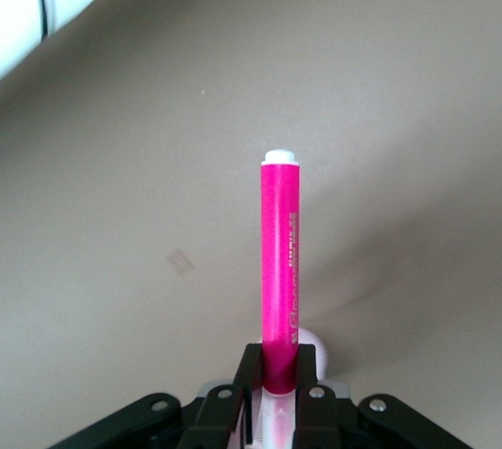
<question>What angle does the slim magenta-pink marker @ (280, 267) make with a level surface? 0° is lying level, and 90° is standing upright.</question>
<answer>4 degrees</answer>
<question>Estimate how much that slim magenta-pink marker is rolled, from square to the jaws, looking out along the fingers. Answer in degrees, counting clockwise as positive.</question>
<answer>1</answer>
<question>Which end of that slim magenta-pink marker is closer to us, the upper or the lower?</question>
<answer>upper</answer>
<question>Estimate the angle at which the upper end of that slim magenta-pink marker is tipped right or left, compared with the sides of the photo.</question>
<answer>0 degrees</answer>
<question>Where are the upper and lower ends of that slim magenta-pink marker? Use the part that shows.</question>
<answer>(280, 150) and (280, 393)</answer>
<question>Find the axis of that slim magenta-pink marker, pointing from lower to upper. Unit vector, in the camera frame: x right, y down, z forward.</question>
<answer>[-0.01, -0.99, -0.10]</answer>
